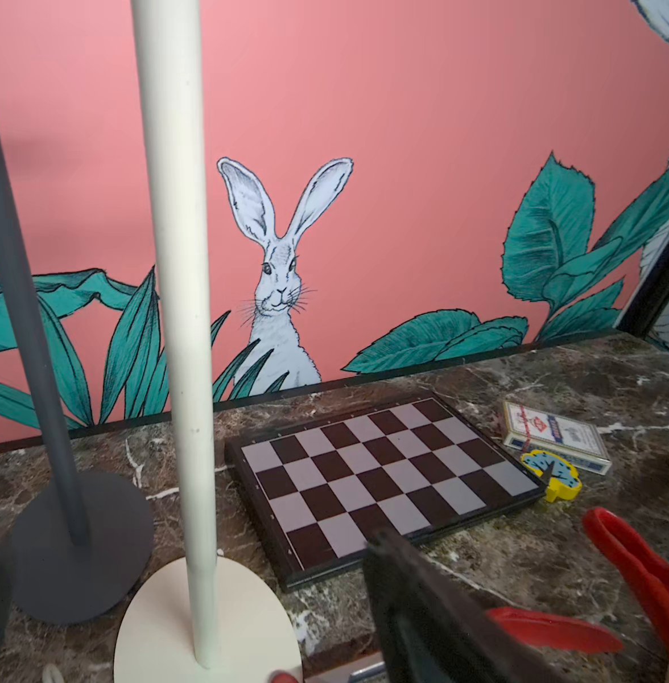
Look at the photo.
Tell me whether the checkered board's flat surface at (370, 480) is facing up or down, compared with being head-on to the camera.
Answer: up
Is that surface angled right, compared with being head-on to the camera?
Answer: yes
